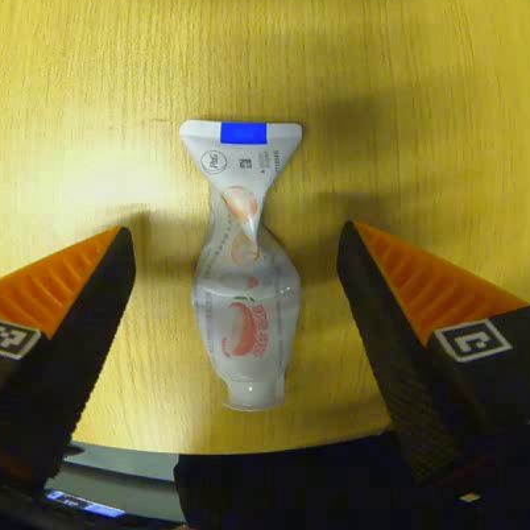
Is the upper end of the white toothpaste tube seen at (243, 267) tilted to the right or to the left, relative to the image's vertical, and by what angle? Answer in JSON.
{"direction": "left", "degrees": 3}
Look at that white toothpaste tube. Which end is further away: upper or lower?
Lower.
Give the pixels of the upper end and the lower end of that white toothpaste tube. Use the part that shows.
(236, 120) and (251, 410)
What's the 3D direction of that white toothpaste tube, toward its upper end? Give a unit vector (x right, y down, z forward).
x=-0.04, y=-0.96, z=-0.26
